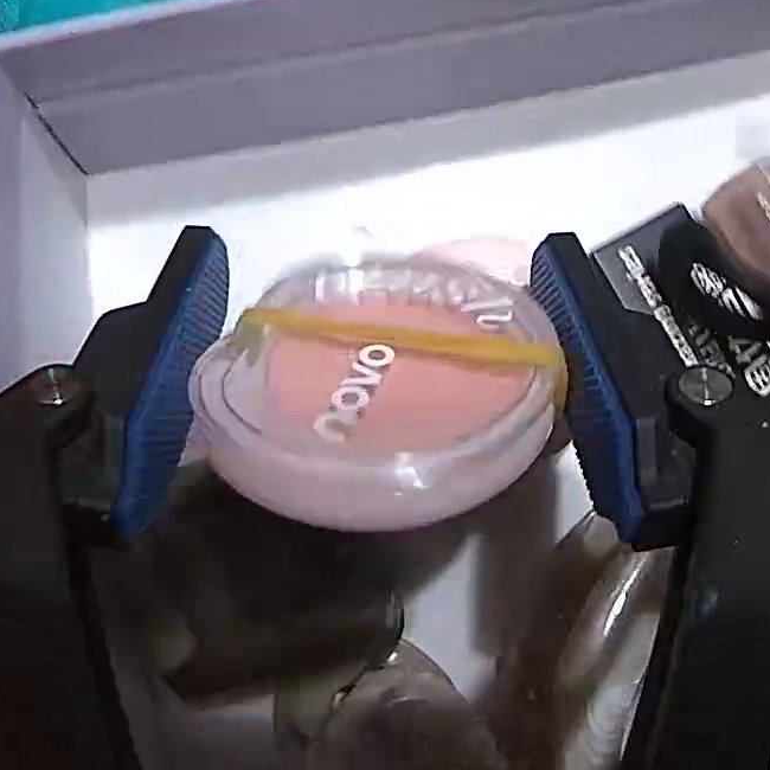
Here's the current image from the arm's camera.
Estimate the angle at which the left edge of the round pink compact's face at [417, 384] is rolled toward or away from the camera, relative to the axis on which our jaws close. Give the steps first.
Normal (right, down, forward): [-0.09, -0.63, -0.77]
Line between the fingertips: [1.00, 0.00, 0.03]
Result: 7 deg away from the camera

